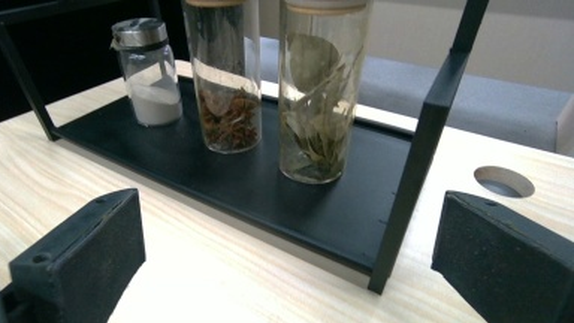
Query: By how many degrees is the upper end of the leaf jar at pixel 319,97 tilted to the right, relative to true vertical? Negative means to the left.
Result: 0
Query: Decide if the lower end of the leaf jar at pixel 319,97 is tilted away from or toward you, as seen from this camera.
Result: away from me
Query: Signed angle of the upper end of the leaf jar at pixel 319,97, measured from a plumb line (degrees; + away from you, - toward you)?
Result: 0
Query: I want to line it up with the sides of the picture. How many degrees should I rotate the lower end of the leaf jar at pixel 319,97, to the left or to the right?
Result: turn it 6 degrees to the right
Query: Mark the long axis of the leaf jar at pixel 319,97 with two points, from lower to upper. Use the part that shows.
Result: 310,183 and 329,0
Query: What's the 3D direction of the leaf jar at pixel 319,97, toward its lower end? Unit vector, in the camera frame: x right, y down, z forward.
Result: [-0.04, 0.81, 0.58]
